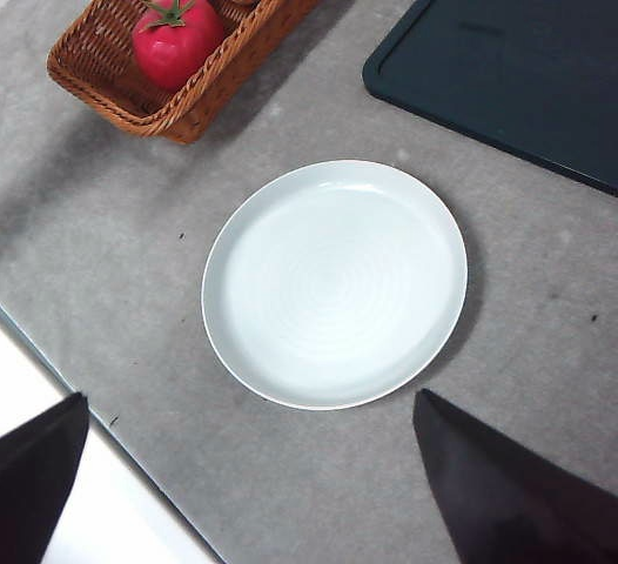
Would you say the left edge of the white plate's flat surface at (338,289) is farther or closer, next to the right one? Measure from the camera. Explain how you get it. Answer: Normal (right, down, forward): [-0.27, -0.36, -0.89]
Result: Farther.
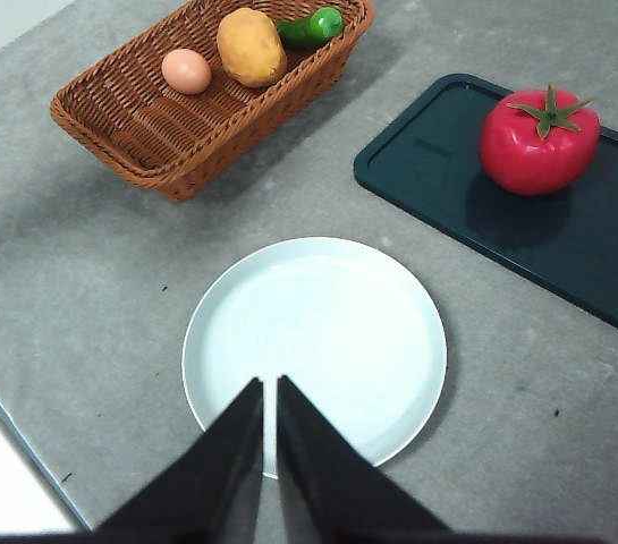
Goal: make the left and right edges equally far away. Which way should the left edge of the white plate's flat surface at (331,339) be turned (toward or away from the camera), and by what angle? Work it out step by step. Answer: Normal (right, down, forward): [-0.12, -0.51, -0.85]
Result: Turn it 5° toward the camera.
